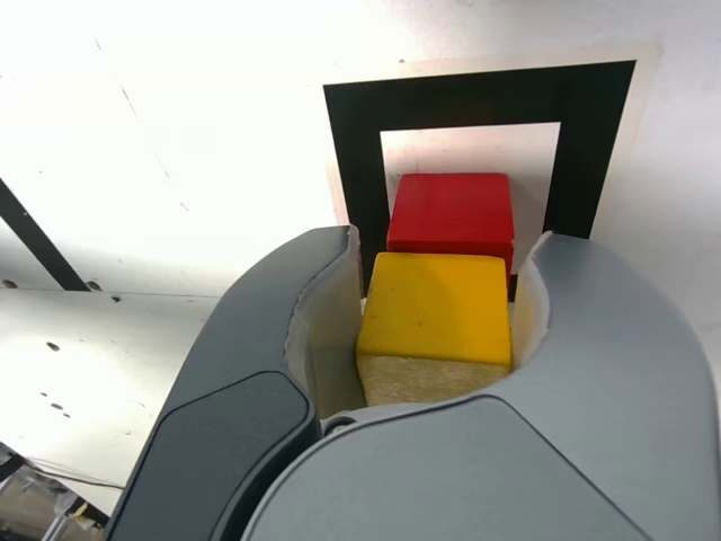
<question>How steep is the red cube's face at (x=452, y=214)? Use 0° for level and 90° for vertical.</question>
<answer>87°.</answer>
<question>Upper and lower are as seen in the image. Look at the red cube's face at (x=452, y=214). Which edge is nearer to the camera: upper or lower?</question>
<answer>Lower.</answer>
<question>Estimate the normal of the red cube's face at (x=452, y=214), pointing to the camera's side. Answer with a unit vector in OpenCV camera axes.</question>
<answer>[-0.13, -0.76, -0.63]</answer>
